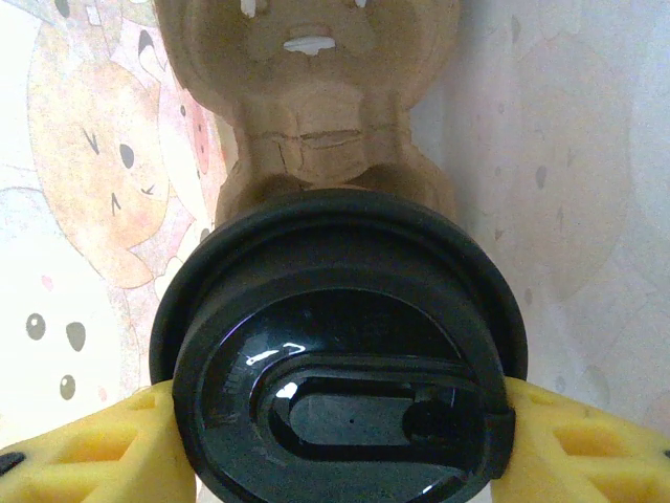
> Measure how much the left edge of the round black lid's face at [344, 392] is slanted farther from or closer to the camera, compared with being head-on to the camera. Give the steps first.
Normal (right, down, forward): x=-0.02, y=0.24, z=-0.97
Result: 0 degrees
